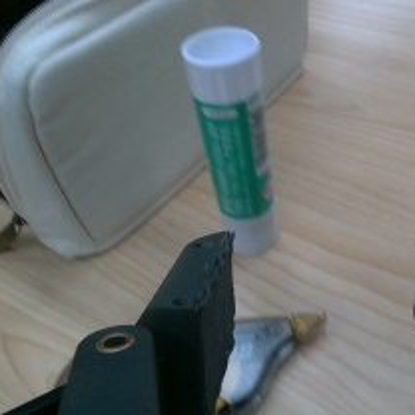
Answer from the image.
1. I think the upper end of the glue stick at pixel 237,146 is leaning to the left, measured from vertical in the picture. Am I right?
Yep
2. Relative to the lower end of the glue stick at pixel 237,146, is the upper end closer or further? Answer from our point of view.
Closer
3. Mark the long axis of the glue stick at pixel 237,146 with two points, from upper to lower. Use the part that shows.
216,26 and 256,254
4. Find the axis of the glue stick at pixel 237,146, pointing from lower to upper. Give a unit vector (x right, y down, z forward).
(-0.19, -0.71, -0.68)
